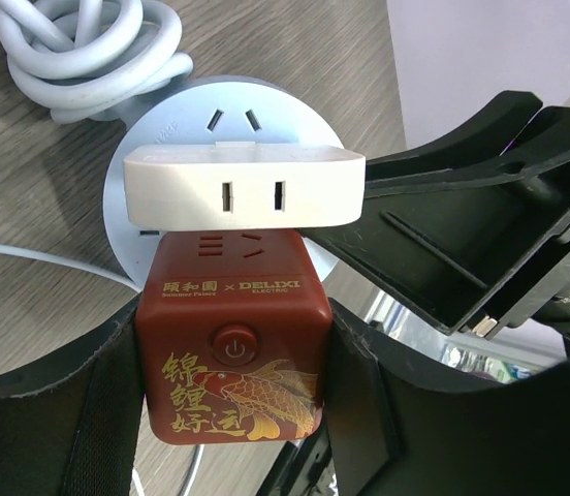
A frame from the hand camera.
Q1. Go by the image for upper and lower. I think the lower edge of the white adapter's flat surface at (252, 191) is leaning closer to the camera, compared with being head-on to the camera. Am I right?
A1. no

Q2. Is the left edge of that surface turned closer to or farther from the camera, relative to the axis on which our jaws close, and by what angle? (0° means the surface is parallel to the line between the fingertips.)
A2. 6 degrees closer

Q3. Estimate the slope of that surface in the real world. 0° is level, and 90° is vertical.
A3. 43 degrees

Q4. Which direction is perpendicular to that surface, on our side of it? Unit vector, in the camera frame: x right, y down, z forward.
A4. [0.20, 0.38, -0.90]

